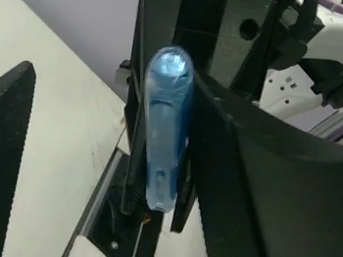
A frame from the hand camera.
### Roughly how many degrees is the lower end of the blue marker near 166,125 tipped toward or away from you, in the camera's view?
48 degrees away from me

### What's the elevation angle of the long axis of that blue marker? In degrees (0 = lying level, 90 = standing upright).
49 degrees

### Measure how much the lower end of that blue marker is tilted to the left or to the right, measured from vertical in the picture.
5 degrees to the left

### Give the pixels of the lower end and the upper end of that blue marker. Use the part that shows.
158,211 and 173,46

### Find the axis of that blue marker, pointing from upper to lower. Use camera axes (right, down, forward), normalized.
x=-0.08, y=0.69, z=0.72

